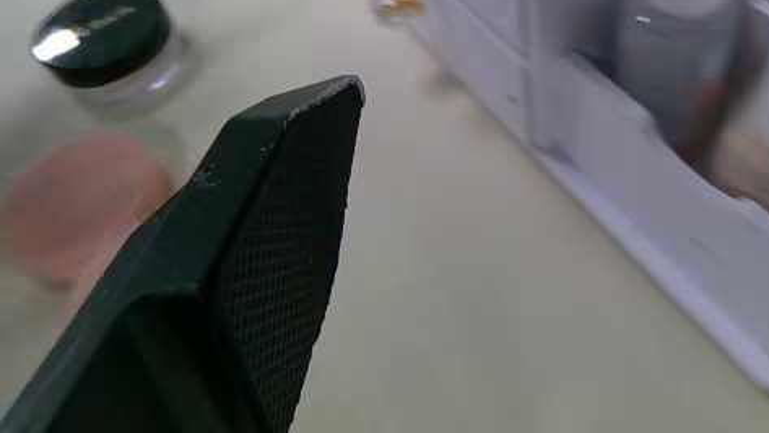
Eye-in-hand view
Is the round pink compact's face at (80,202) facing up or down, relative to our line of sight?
Up.
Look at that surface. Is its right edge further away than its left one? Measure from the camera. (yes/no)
No.
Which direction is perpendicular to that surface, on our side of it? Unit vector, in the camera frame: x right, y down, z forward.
[-0.21, -0.48, -0.85]
